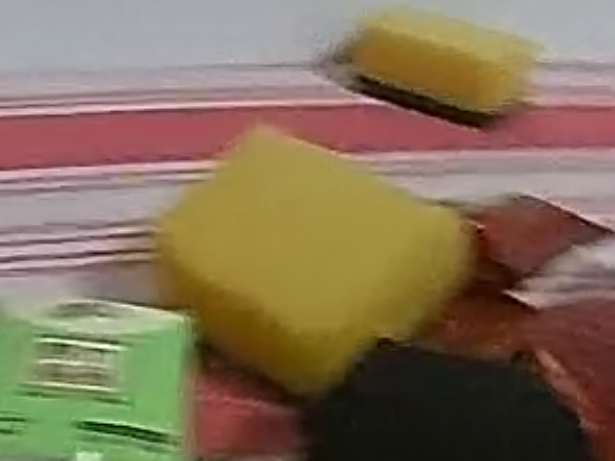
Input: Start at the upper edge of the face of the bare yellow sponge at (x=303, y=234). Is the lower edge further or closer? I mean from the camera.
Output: Closer.
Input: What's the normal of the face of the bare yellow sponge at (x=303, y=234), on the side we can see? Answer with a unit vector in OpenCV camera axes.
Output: (-0.06, -0.70, -0.71)
